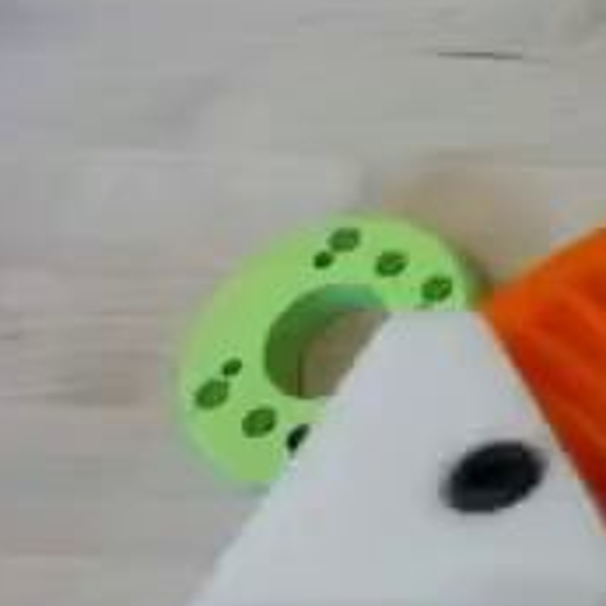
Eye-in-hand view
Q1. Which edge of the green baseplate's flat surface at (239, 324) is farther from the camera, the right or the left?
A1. the left edge

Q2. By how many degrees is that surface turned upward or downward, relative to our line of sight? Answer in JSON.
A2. {"direction": "up", "degrees": 26}

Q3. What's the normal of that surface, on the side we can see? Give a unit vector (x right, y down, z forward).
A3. x=-0.46, y=-0.39, z=-0.80

